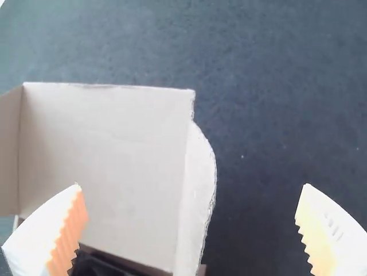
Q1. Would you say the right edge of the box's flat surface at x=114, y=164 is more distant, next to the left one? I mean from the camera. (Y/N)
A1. N

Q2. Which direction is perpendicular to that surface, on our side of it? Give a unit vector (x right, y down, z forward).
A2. (-0.30, -0.03, -0.95)

